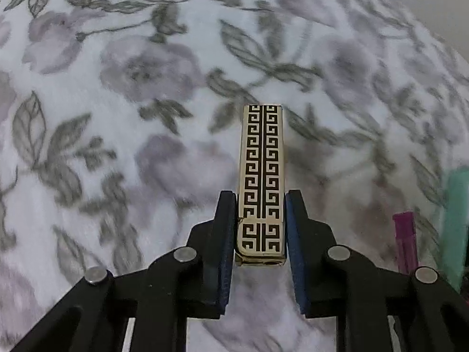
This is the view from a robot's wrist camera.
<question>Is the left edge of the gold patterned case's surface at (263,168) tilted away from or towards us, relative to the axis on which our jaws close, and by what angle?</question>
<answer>1° away</answer>
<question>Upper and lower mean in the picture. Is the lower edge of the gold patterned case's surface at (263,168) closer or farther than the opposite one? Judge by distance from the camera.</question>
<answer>Closer</answer>
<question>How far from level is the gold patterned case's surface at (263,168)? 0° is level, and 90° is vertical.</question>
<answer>25°</answer>
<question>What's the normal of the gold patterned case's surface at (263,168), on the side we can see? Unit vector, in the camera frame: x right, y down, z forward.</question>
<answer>[-0.07, -0.46, -0.89]</answer>
